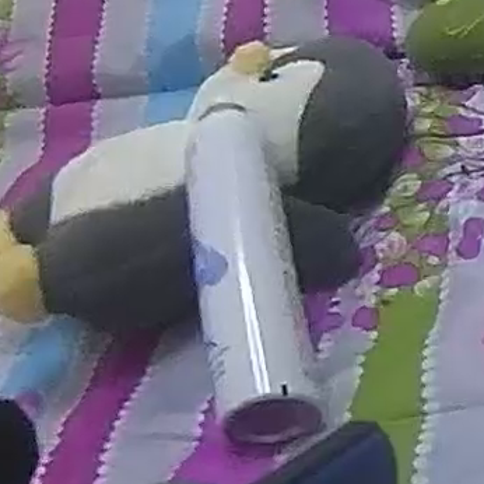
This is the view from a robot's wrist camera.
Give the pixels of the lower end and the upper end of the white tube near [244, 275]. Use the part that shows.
[280, 443] and [217, 105]
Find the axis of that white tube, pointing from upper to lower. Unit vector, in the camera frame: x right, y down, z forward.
(0.14, 0.78, -0.62)
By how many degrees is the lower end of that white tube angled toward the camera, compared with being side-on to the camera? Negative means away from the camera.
37
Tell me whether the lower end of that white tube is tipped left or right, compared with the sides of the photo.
right
